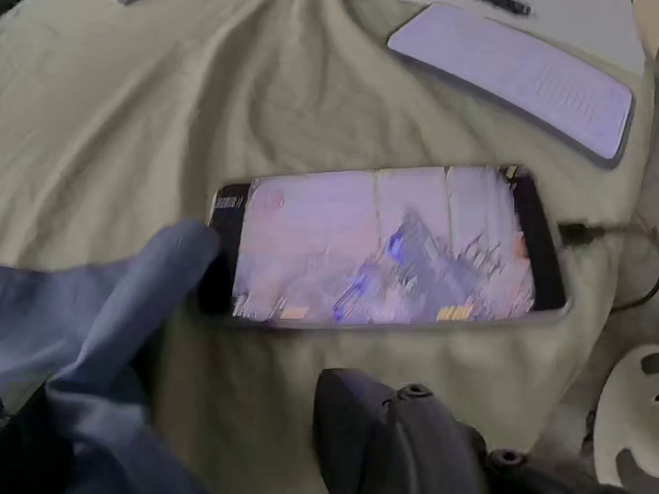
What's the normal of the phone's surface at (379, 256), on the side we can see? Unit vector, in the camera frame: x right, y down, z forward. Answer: [-0.07, -0.48, -0.88]
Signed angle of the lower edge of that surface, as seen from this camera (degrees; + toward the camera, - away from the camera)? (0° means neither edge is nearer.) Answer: 27
